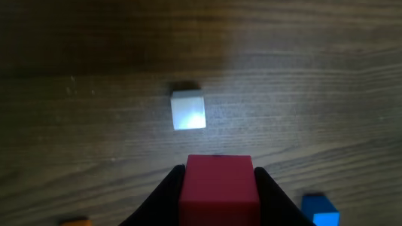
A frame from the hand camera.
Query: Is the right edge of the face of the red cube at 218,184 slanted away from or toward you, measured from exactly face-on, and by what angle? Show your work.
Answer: Normal (right, down, forward): [0.01, -0.91, -0.42]
Result: Away by 3 deg
